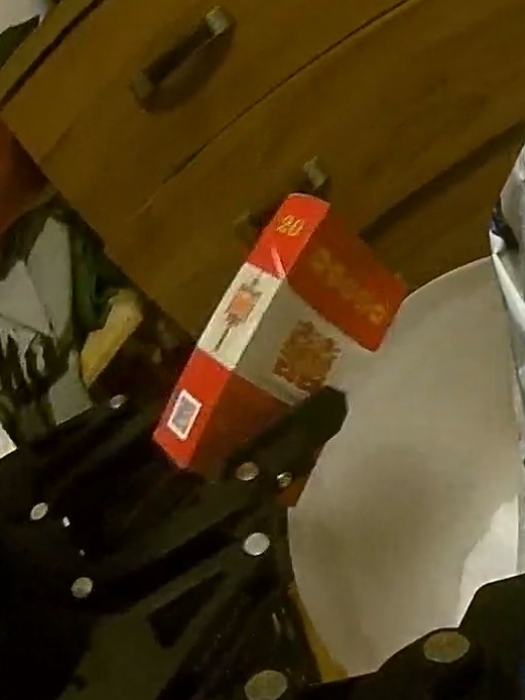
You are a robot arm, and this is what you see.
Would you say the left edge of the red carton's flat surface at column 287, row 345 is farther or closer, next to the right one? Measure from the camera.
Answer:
Closer.
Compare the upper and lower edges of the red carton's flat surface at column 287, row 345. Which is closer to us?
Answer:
The upper edge.
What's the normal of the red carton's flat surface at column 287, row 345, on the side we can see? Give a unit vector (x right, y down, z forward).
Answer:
(0.52, 0.31, -0.80)
